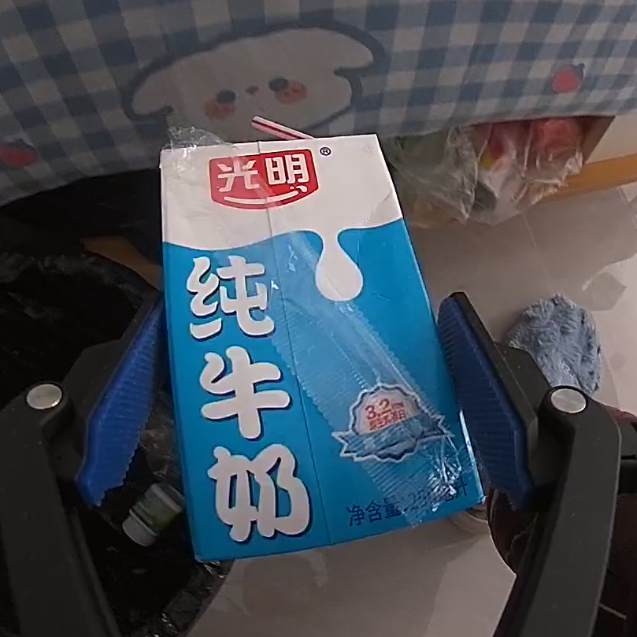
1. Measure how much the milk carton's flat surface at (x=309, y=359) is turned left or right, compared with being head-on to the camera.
Right by 5 degrees
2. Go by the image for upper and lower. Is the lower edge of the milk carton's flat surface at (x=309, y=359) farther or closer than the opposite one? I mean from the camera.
Closer
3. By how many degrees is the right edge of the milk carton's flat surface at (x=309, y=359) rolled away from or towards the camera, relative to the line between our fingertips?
Away from the camera by 5 degrees
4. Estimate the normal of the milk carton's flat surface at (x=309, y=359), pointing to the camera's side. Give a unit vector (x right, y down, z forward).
x=0.11, y=-0.34, z=-0.94
